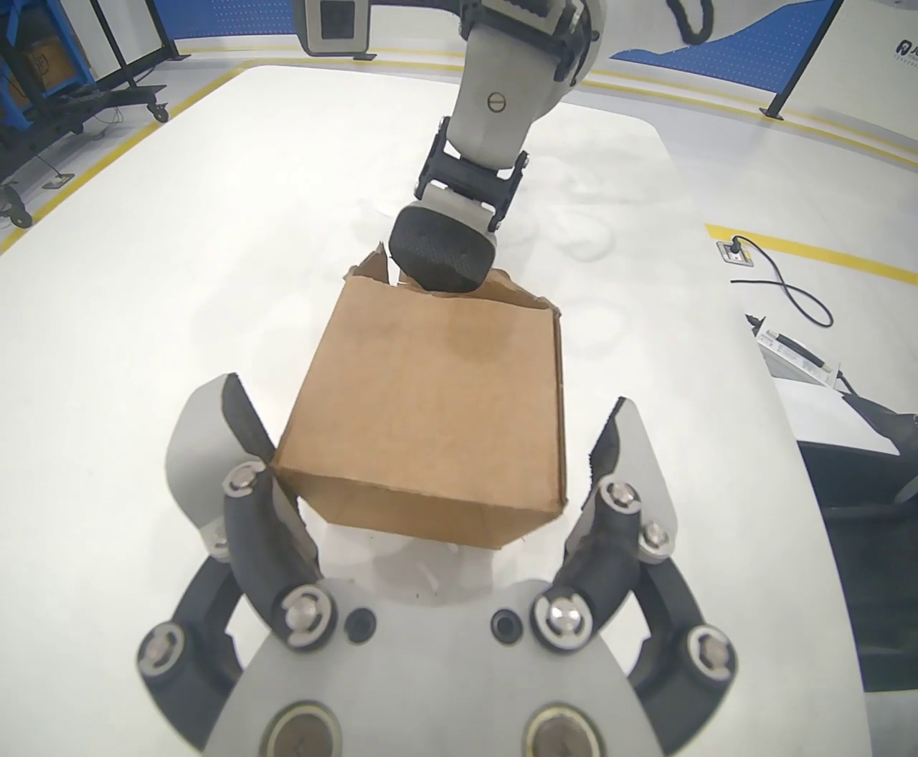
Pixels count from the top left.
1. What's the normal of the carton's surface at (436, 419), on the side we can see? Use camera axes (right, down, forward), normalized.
[0.10, -0.55, -0.83]
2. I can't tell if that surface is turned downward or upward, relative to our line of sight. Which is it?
Up
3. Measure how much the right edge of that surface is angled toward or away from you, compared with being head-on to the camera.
Away by 3°
